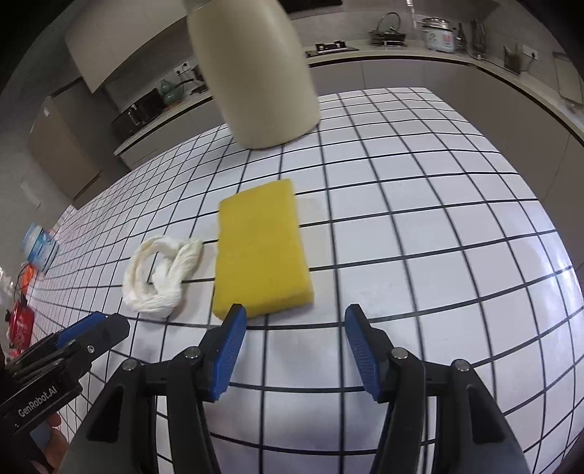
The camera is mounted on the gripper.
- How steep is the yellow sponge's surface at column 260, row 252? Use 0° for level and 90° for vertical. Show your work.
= Normal (right, down, forward): x=-0.27, y=-0.57, z=-0.78
Up: x=-0.28, y=-0.59, z=-0.76
Result: 2°
